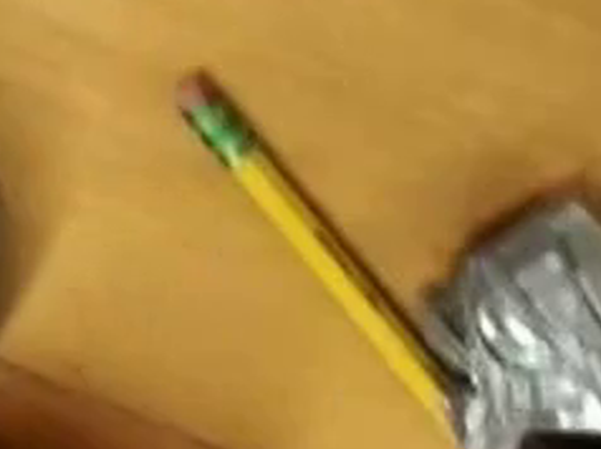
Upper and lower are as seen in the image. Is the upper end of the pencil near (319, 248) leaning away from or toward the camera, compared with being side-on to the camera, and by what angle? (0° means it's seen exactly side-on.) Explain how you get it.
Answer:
Ends: upper (182, 80); lower (463, 425)
Axis, lower to upper (right, down, forward): [-0.56, -0.73, -0.40]
Result: 25° toward the camera.
